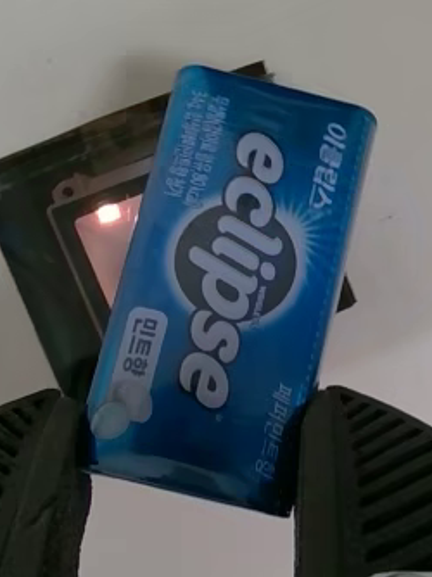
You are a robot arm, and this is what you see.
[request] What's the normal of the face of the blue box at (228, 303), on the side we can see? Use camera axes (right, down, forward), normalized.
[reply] (0.00, -0.13, -0.99)
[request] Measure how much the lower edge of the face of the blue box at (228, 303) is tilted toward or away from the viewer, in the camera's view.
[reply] toward by 6°
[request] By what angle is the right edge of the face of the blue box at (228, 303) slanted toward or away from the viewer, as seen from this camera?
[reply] away by 1°
